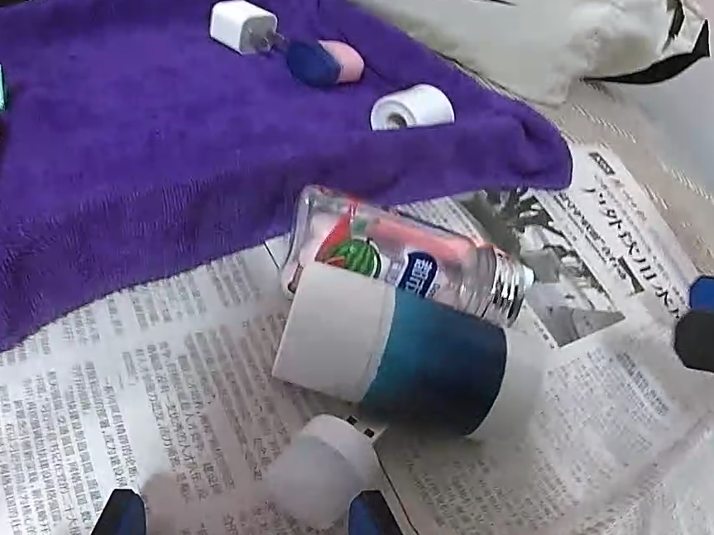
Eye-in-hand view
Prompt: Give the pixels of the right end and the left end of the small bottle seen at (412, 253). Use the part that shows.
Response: (526, 301) and (294, 212)

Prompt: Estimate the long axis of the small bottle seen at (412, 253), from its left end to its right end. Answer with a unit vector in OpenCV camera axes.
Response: x=0.90, y=0.30, z=0.31

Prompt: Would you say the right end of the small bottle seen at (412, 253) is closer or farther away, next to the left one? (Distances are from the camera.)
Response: Farther away

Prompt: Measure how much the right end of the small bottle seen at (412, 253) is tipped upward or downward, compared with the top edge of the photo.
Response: Down by 21 degrees

